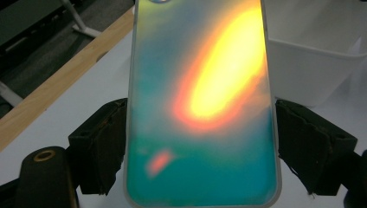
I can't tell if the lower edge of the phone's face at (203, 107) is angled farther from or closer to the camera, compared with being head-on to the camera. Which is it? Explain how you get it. Normal (right, down, forward): [-0.01, -0.22, -0.98]
Result: closer to the camera
